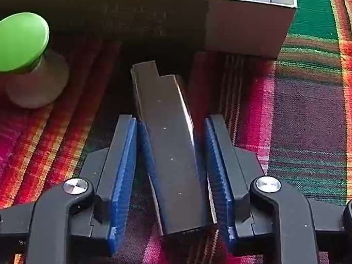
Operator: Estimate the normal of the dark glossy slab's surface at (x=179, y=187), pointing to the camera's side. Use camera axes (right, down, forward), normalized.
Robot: x=-0.09, y=-0.29, z=-0.95
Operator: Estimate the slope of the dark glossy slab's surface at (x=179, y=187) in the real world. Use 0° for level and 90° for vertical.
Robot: 8°.
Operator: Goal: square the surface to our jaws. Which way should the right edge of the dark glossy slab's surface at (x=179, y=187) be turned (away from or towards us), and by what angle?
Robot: Turn it 7° away from us.
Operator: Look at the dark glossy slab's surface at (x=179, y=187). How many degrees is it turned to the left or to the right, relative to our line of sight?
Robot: 5° to the left.
